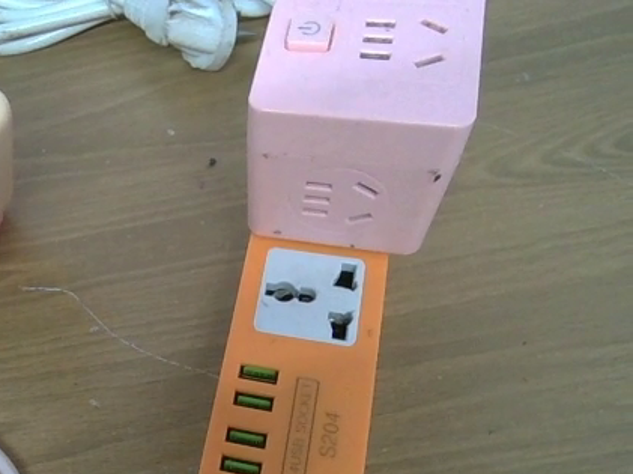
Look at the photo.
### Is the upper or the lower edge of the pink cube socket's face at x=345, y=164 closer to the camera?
The upper edge

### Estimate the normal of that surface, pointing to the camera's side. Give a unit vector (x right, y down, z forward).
x=-0.10, y=0.78, z=-0.62

